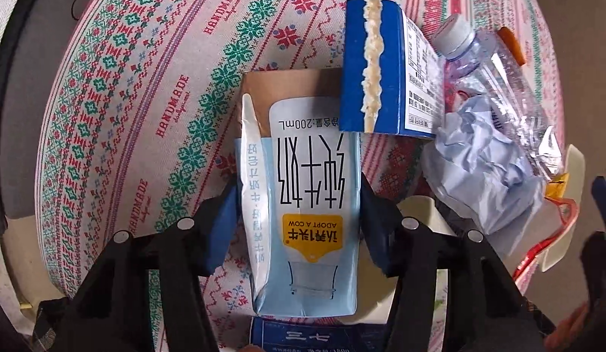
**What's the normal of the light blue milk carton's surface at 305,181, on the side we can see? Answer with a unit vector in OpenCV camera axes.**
[-0.13, 0.14, -0.98]

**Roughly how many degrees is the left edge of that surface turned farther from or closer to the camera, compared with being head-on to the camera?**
Farther from the camera by 7°.

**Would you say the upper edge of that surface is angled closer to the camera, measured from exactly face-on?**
Yes.

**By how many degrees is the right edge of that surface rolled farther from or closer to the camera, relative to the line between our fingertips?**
Closer to the camera by 9°.

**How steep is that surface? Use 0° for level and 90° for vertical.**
15°.

